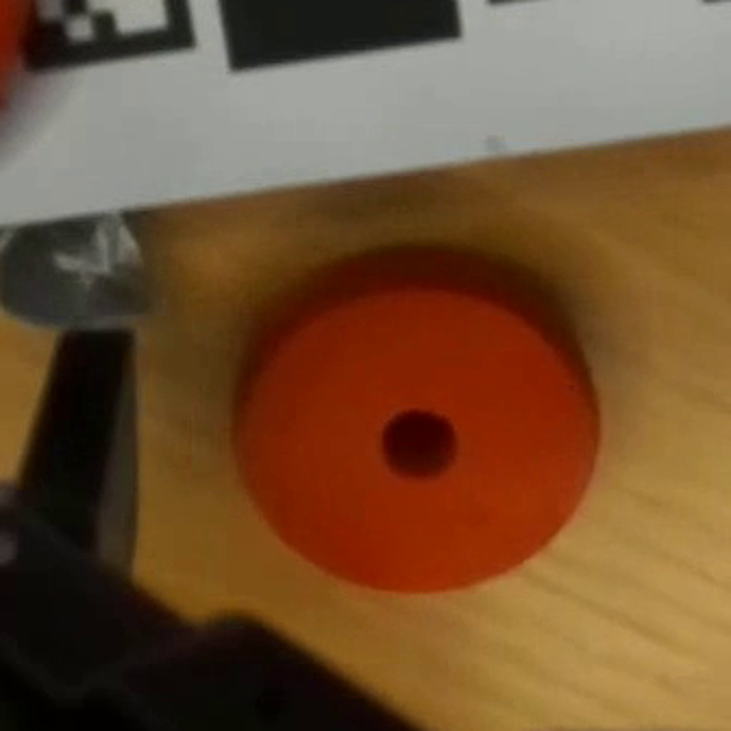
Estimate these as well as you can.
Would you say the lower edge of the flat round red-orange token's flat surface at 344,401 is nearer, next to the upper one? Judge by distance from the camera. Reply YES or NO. NO
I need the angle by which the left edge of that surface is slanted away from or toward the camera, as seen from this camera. 1° away
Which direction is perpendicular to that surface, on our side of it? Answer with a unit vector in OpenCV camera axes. x=0.00, y=0.46, z=-0.89
